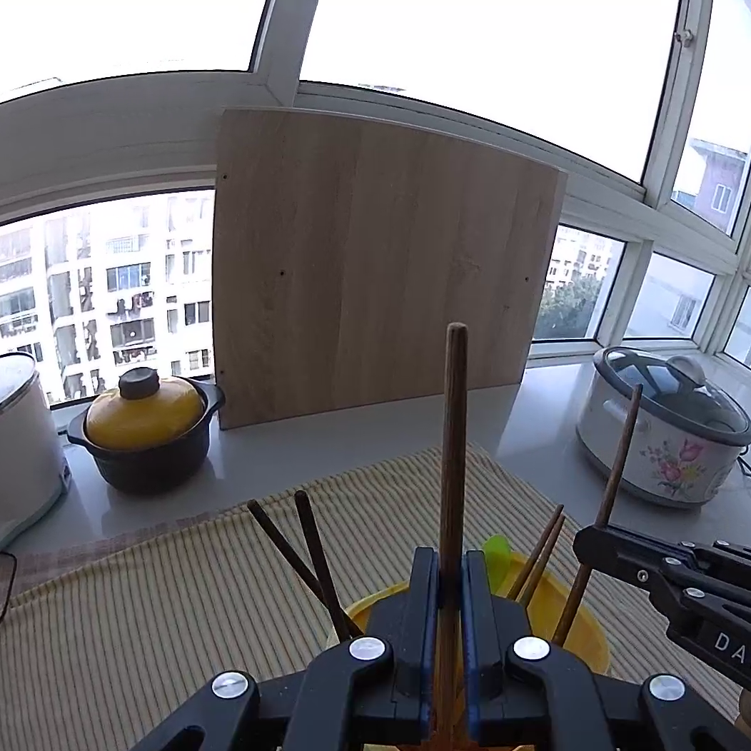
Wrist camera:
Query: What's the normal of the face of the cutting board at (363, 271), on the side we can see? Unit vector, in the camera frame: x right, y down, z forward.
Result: x=0.45, y=0.38, z=-0.81
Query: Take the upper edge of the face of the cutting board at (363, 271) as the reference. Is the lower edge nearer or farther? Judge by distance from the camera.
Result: Farther.
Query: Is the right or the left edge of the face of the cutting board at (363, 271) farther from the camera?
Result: The right edge.
